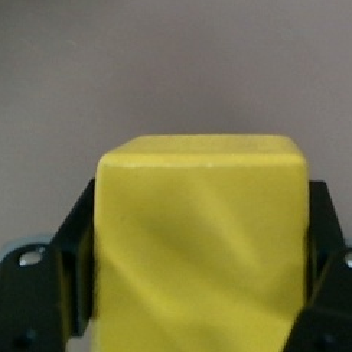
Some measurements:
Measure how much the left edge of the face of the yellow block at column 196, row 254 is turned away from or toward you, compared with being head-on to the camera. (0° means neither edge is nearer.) Away by 4°
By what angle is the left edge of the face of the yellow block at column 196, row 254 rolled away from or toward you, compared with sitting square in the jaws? 0°
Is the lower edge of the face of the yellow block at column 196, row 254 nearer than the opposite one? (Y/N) N
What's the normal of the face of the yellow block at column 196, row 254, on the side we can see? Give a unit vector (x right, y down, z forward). (-0.11, 0.19, -0.98)
